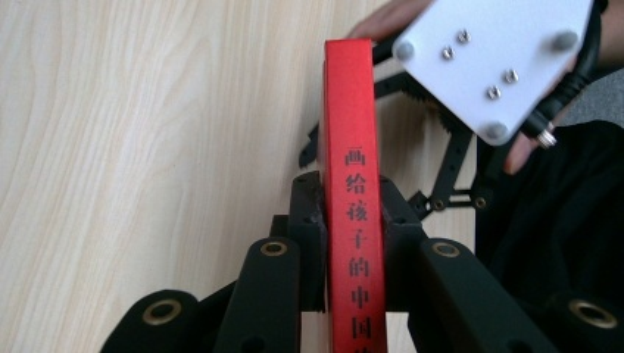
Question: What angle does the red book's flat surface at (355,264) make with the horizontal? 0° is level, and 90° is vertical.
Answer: 4°

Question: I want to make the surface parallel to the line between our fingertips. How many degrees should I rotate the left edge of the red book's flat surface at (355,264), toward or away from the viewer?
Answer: Turn it 1° away from the viewer

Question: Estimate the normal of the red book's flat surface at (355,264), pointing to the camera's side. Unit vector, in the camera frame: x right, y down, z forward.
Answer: x=0.02, y=-0.18, z=-0.98

